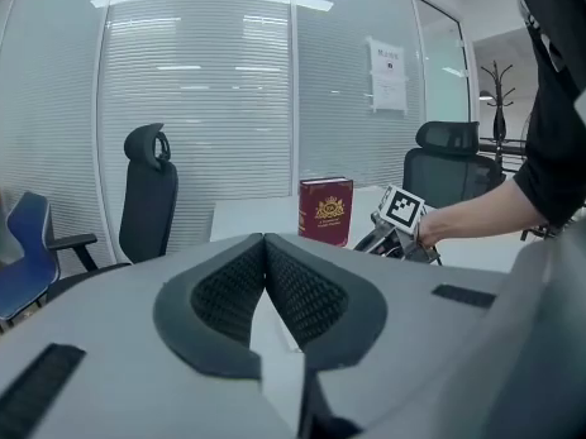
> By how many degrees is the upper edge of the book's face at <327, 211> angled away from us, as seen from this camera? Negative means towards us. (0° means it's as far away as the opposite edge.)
-25
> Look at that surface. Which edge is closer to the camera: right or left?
the left edge
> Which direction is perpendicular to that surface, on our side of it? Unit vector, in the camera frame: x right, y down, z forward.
x=0.29, y=0.43, z=-0.86
